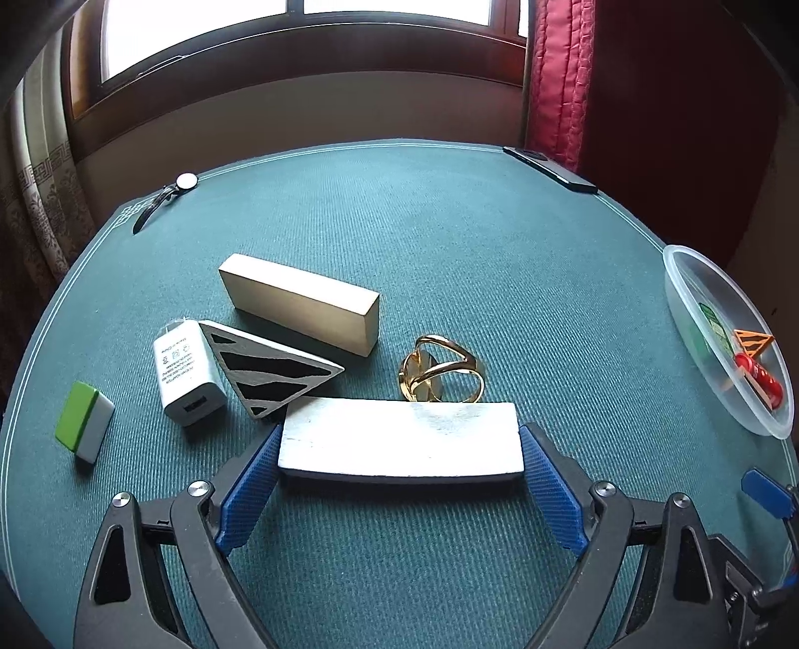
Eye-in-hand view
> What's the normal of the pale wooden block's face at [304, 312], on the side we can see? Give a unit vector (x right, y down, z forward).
x=-0.37, y=0.67, z=-0.65
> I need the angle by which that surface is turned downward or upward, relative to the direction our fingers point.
34° down
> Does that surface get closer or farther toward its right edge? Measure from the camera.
closer
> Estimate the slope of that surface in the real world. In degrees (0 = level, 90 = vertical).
89°
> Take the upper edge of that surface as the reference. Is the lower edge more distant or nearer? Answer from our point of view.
more distant
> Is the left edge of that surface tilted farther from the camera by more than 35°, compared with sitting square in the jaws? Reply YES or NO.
NO
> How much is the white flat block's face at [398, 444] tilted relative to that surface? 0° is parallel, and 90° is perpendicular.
87°
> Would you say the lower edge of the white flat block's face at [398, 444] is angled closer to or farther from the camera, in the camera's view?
closer
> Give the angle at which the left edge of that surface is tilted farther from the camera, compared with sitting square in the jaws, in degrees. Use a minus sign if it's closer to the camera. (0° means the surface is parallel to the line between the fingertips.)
-2
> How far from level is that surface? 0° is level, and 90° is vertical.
2°
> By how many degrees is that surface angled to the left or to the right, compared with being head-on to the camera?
3° right
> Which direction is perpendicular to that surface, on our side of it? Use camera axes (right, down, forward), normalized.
x=0.04, y=-0.64, z=-0.77
